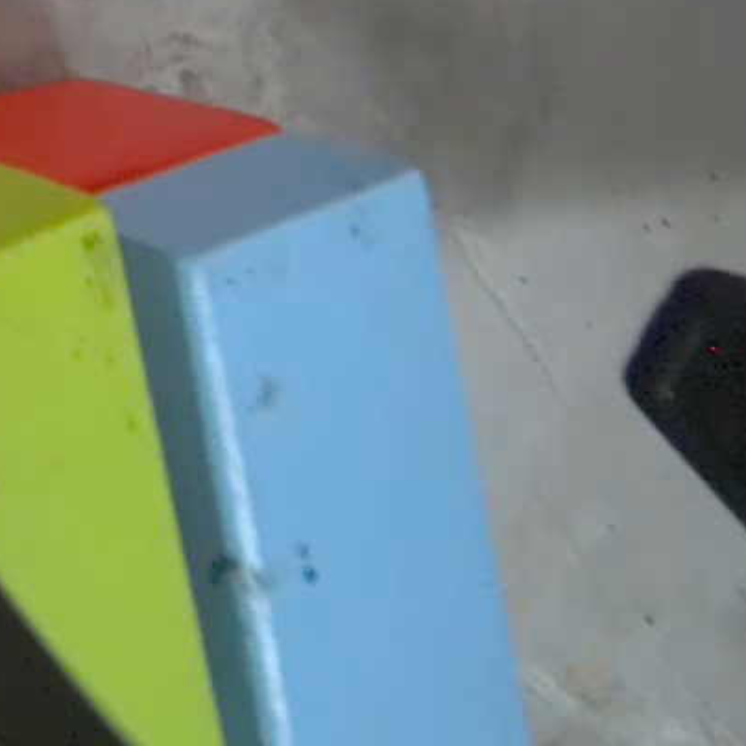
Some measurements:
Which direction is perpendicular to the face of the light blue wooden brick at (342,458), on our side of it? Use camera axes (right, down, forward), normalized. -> (0.77, 0.25, -0.59)
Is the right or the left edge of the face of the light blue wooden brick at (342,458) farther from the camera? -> the right edge
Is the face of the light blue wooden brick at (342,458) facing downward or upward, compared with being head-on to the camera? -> downward
